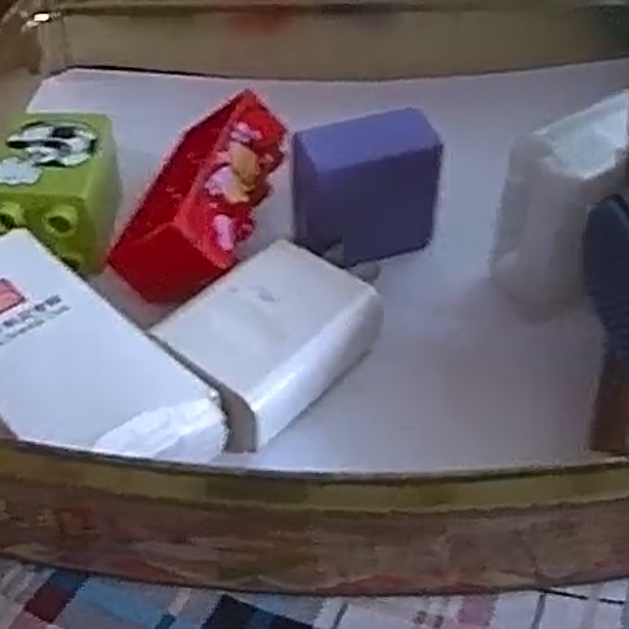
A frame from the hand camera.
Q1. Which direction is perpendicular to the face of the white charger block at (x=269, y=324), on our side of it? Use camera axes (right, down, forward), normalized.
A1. x=0.05, y=-0.66, z=-0.75

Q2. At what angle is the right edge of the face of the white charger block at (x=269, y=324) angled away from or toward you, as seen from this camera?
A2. 1° away

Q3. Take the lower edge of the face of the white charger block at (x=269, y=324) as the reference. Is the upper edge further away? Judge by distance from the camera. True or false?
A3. true

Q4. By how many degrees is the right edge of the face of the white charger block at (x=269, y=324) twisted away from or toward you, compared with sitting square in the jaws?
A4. 1° toward

